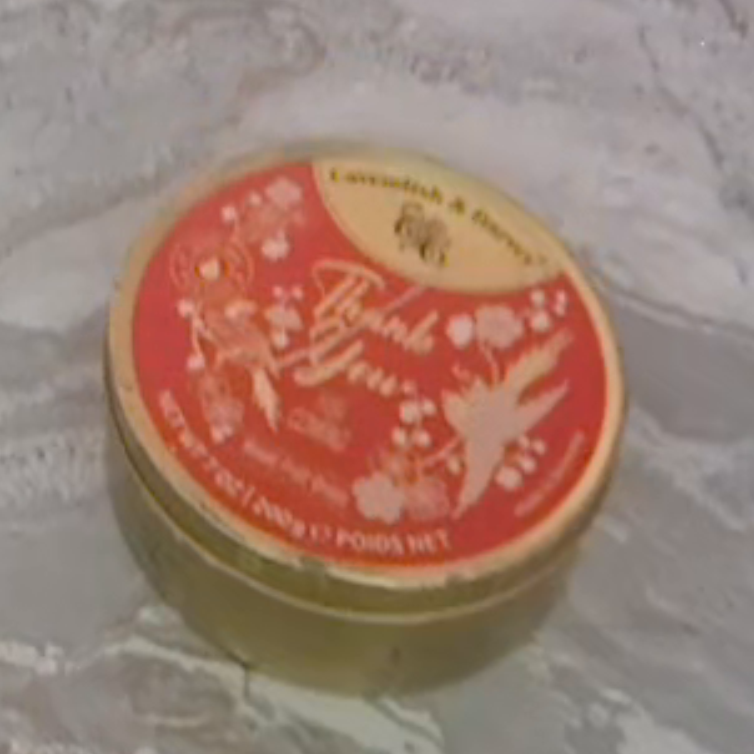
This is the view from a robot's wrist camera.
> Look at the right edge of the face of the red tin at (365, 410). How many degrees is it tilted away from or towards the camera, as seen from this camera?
10° away.
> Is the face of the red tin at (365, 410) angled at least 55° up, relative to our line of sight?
No.
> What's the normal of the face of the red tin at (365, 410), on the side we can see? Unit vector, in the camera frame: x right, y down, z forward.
[0.14, -0.59, -0.79]
